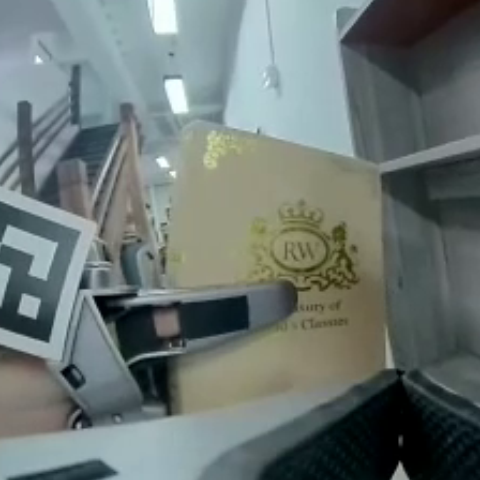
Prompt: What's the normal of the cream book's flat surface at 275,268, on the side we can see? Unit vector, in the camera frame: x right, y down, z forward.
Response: x=0.15, y=-0.11, z=-0.98

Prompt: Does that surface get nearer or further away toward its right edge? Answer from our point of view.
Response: Further away

